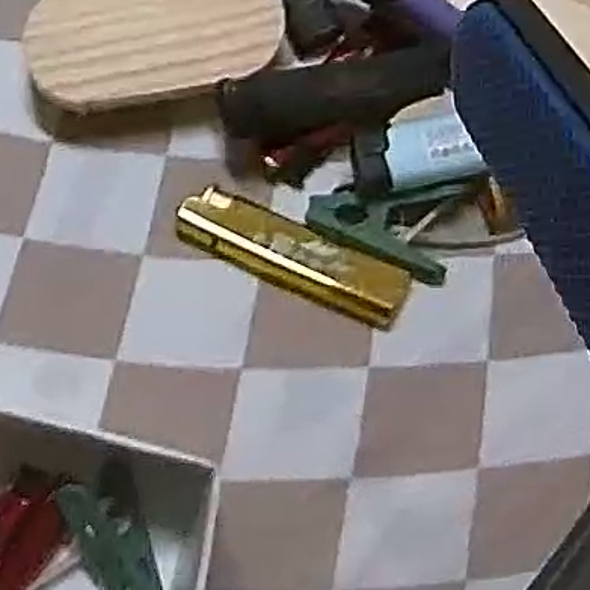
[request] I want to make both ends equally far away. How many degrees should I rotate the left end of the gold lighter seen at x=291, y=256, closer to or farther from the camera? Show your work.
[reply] Ends: left x=181, y=202; right x=402, y=305
Axis, right to left (right, down, forward): (-0.89, -0.46, 0.05)
Result: turn it 4 degrees closer to the camera
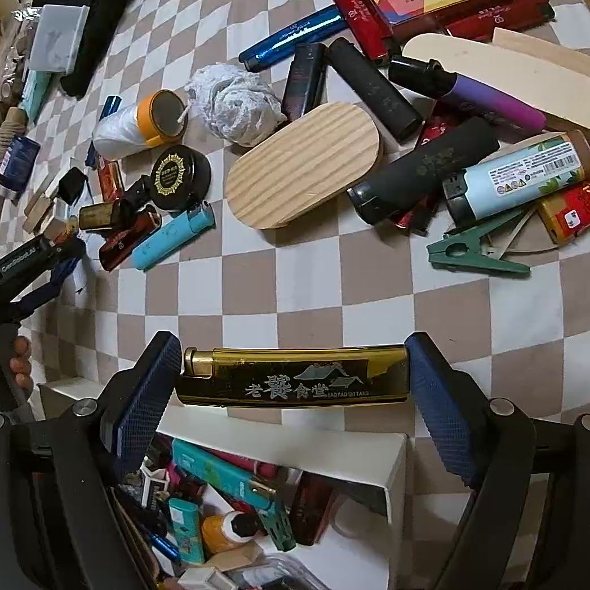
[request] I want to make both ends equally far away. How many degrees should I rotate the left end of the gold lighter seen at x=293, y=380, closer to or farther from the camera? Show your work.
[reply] Ends: left x=176, y=376; right x=410, y=373
Axis, right to left (right, down, forward): (-1.00, 0.02, 0.02)
Result: turn it 2 degrees closer to the camera
